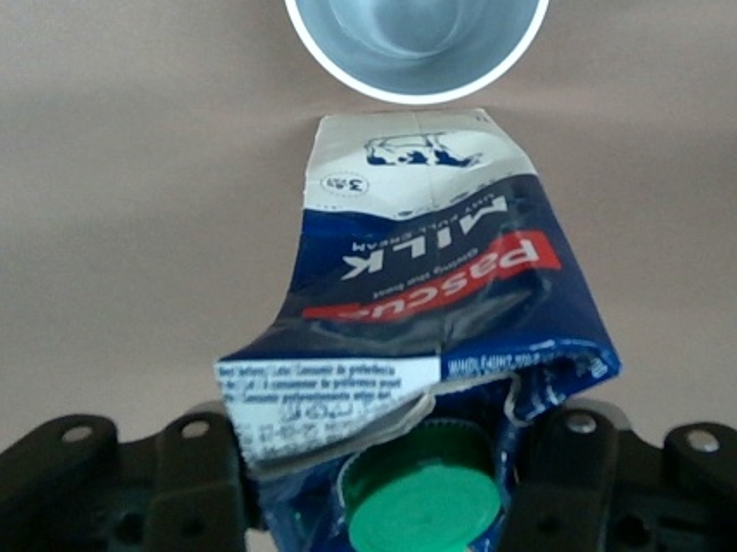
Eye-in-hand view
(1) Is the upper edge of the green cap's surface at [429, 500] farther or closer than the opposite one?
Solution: closer
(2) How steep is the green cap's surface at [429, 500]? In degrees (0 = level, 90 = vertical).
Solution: 6 degrees
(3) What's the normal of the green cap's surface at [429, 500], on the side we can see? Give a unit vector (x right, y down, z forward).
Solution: (0.02, 0.49, -0.87)
